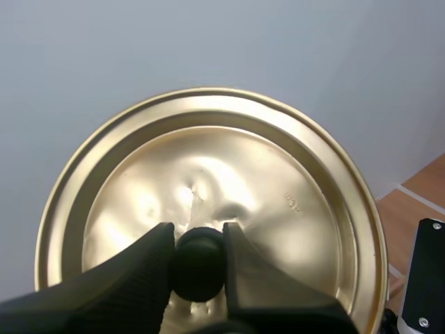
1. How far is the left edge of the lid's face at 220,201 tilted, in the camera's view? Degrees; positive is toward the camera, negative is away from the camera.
-5
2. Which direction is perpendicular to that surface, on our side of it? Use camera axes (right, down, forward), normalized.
(-0.08, -0.10, -0.99)
